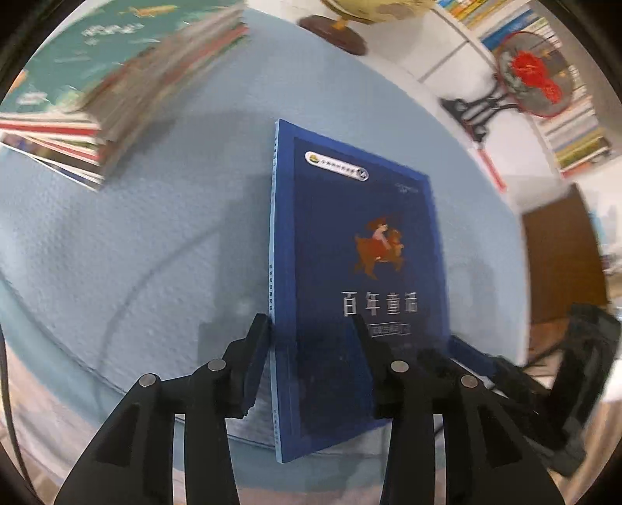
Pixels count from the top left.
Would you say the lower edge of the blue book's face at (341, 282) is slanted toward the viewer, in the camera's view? Yes
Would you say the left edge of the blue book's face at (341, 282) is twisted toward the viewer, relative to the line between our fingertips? Yes
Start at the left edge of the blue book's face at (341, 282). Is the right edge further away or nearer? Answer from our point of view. Further away
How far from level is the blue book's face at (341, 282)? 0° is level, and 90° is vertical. 1 degree
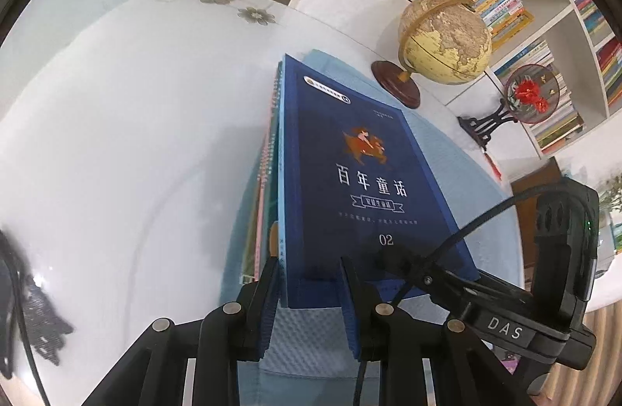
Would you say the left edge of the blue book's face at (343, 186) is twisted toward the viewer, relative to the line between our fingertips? Yes
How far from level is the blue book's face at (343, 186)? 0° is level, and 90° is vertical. 5 degrees
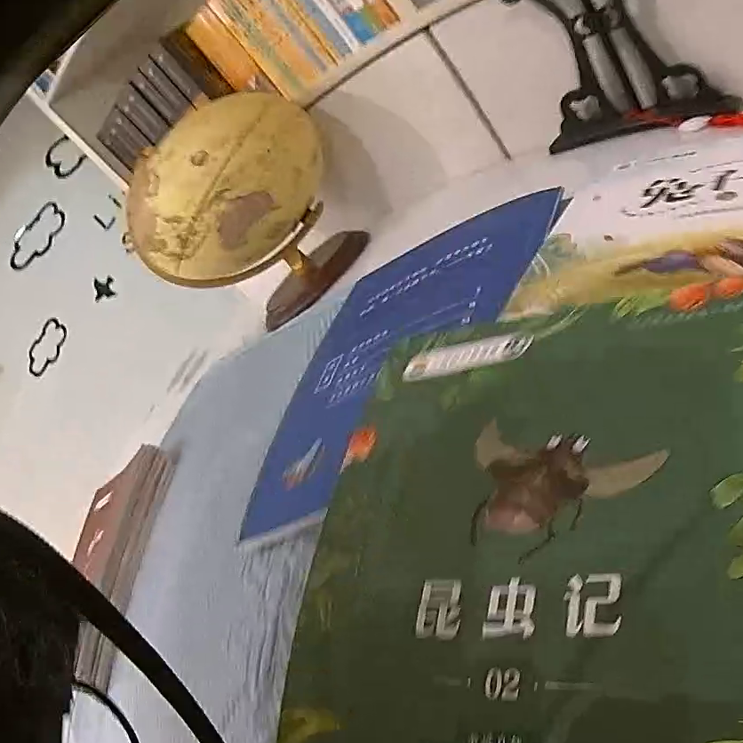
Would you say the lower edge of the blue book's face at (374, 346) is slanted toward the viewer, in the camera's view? Yes
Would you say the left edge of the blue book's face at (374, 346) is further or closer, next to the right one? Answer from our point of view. Further
